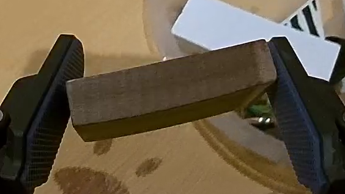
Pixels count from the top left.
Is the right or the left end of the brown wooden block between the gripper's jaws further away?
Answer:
The right end.
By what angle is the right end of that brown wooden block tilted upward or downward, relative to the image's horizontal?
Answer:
Upward by 14 degrees.
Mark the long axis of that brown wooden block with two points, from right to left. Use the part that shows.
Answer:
(273, 64) and (70, 116)
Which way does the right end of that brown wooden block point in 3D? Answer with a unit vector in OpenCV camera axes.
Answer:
(0.96, -0.25, 0.14)
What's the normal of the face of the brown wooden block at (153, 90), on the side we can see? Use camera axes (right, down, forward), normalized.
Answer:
(0.07, -0.25, -0.97)
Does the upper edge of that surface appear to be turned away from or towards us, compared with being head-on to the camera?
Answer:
Away from us.
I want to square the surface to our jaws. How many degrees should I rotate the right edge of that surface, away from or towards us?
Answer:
Turn it towards us by 3 degrees.
